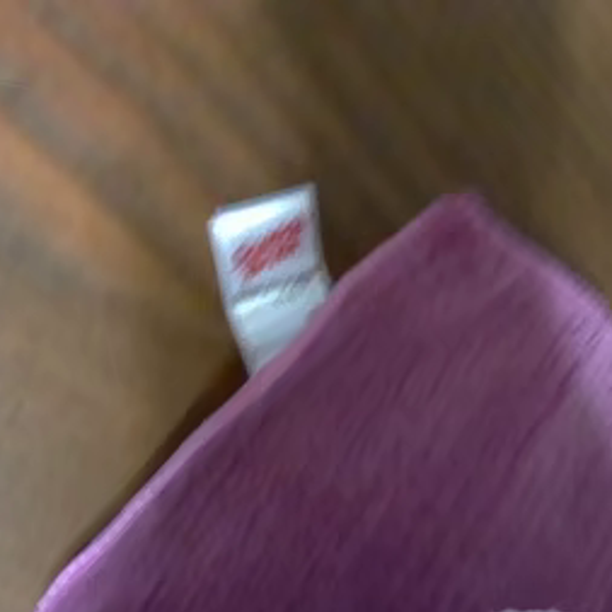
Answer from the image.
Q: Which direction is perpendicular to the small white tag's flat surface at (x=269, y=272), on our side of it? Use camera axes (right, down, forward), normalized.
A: x=0.33, y=0.05, z=-0.94
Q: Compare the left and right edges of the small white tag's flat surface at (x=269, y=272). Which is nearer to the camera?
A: the left edge
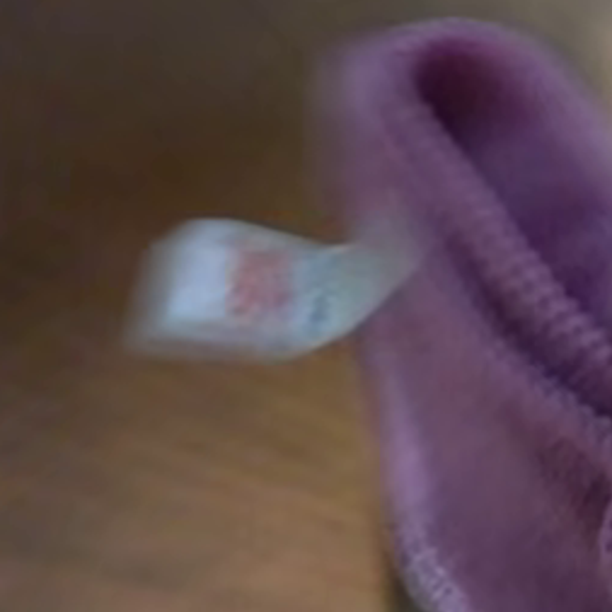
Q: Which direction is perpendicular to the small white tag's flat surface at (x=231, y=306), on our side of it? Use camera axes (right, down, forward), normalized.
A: x=0.52, y=0.11, z=-0.85
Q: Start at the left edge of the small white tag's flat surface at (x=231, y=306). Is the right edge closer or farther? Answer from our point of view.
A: farther
